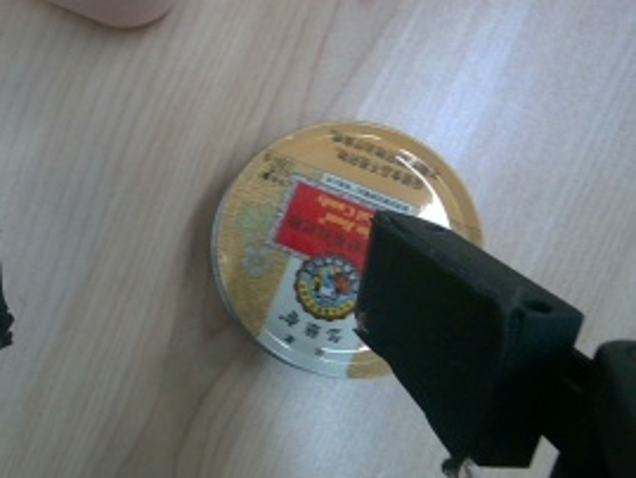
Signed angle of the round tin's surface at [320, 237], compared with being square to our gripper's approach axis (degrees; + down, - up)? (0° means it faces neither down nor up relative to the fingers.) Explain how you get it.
Normal (right, down, forward): [0.22, -0.06, -0.97]
Fingers: [-0.32, -0.33, 0.89]
Result: -22

